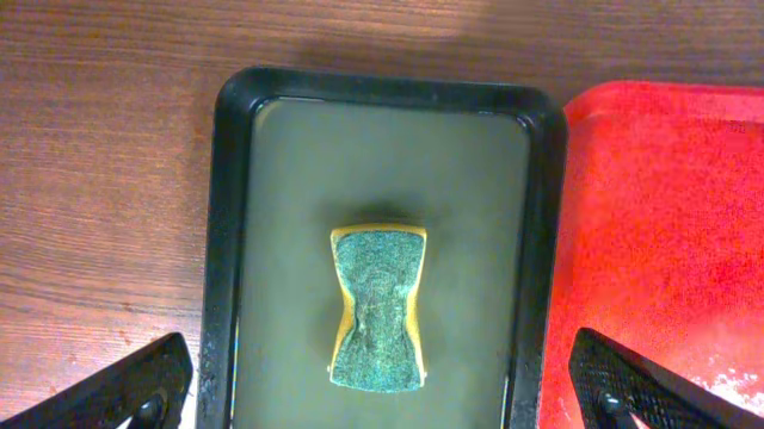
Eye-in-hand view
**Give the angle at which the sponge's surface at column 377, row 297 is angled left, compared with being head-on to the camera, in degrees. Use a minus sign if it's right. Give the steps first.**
Normal (right, down, forward): [-0.02, 0.04, -1.00]
Result: 2

